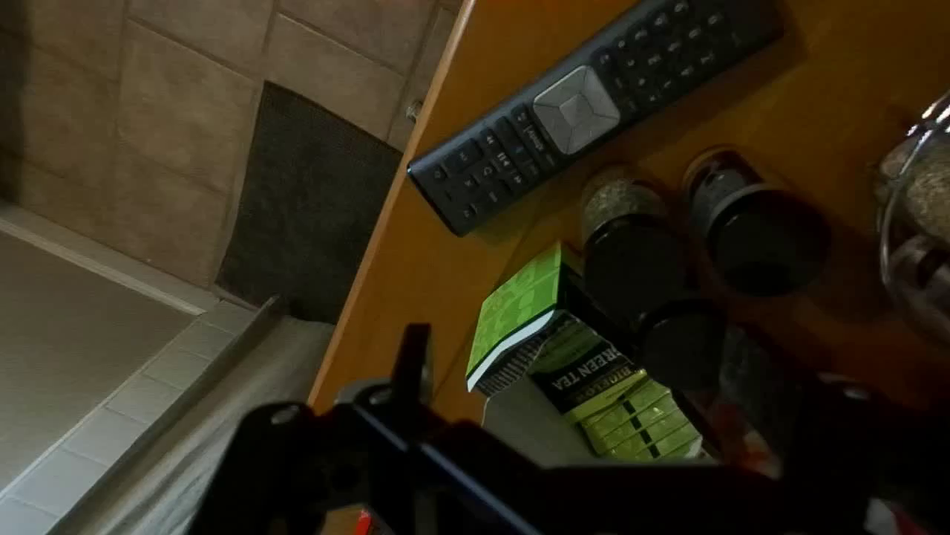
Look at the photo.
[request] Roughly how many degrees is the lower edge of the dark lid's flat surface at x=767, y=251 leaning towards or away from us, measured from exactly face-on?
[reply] 27 degrees away.
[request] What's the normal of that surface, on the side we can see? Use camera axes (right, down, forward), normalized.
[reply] [-0.14, 0.45, -0.88]
